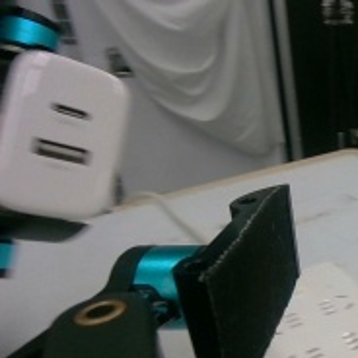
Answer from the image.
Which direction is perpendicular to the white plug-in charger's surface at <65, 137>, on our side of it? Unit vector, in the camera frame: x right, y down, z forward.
[0.17, -0.12, -0.98]

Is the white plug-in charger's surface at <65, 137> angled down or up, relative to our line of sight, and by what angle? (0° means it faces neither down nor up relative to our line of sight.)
up by 11°

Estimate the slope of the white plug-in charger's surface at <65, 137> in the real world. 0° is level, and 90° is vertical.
69°

